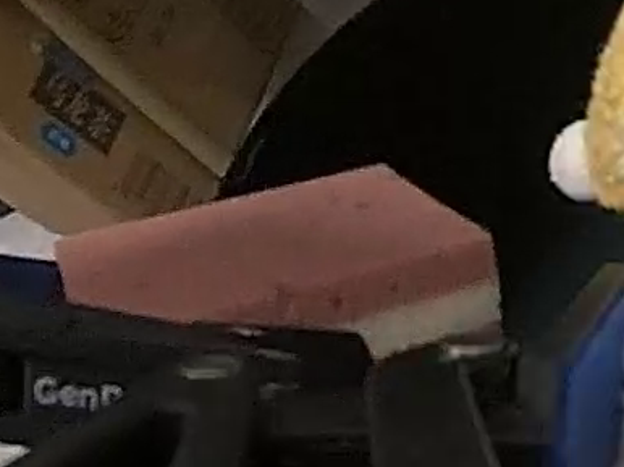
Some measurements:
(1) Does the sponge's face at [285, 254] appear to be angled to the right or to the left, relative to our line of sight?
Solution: to the left
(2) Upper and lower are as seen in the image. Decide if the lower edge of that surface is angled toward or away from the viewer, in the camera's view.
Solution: toward the viewer
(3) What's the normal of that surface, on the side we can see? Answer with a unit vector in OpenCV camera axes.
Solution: (-0.12, -0.89, -0.44)
